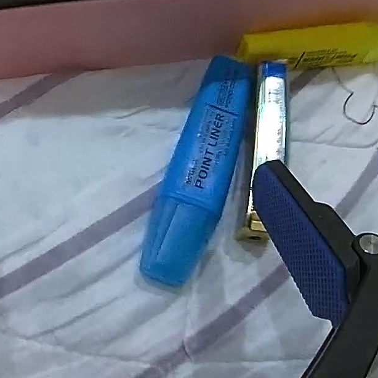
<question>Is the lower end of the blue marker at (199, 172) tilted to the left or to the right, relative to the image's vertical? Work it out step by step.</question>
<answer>Ends: lower (156, 281); upper (234, 59)
Result: left</answer>
